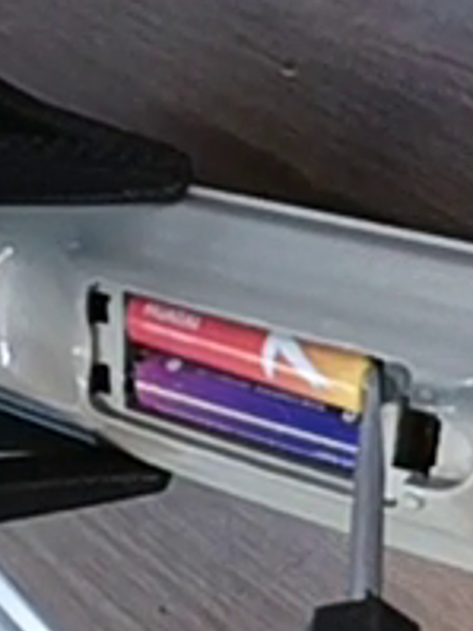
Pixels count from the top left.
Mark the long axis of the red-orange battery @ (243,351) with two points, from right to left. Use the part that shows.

(365,386) and (121,315)

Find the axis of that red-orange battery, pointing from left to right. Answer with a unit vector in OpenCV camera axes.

x=0.87, y=0.24, z=-0.44

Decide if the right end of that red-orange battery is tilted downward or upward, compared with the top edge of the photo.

down

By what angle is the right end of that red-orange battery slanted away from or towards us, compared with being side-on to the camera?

26° towards

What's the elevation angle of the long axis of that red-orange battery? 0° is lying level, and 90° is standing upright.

15°

